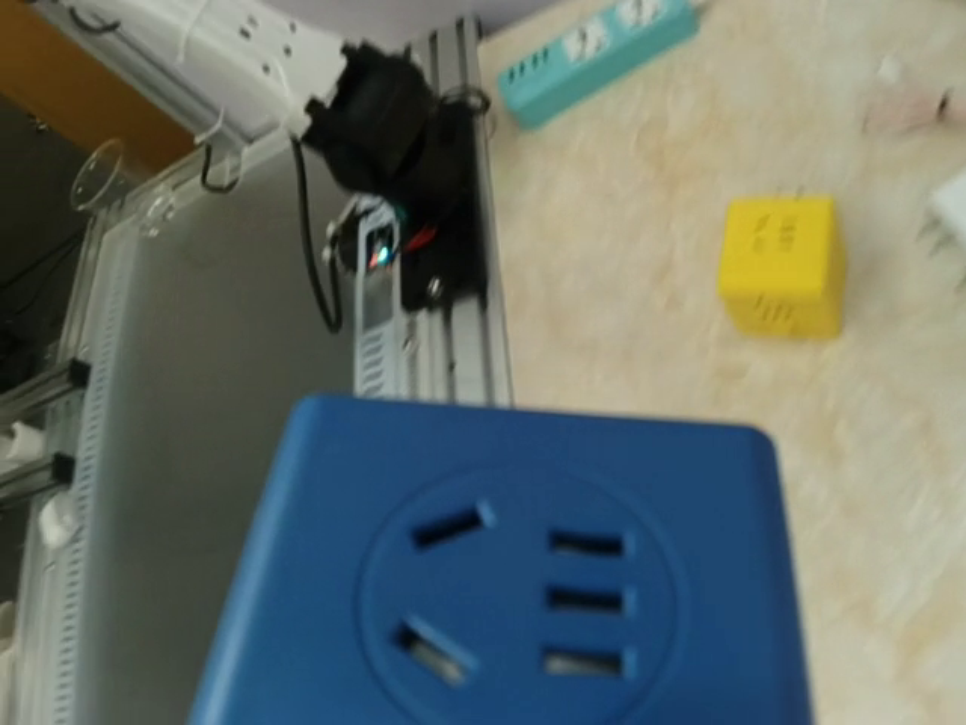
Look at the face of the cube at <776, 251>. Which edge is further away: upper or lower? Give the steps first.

Normal (right, down, forward): (-0.49, -0.40, -0.77)
Result: upper

